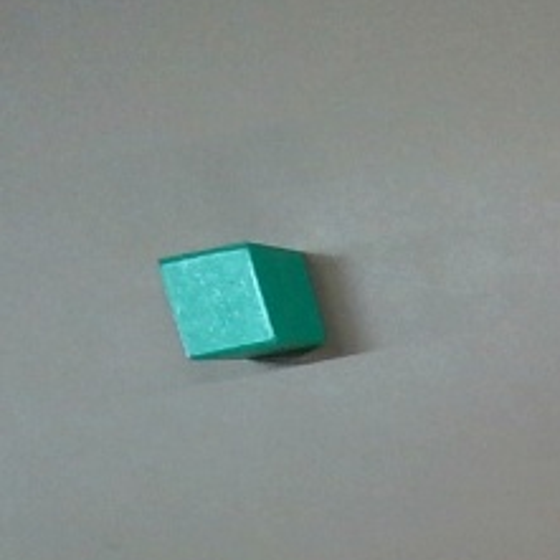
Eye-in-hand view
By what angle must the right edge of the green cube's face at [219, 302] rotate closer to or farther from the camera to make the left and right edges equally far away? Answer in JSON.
{"turn": "farther", "degrees": 32}
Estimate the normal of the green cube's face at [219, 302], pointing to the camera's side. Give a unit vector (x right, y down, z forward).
(-0.49, -0.02, -0.87)
